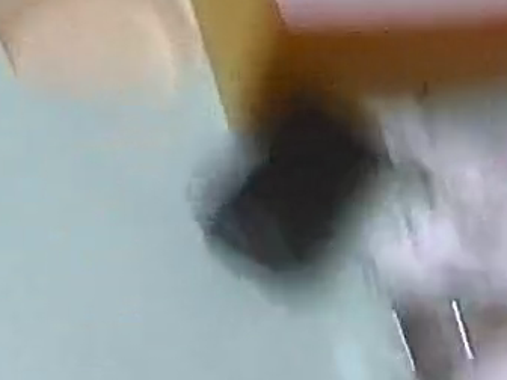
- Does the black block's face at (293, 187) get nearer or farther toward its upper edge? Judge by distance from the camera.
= Farther
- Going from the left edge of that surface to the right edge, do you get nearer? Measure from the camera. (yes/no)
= No
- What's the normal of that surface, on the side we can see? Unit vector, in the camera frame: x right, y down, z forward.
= [0.23, -0.48, -0.85]
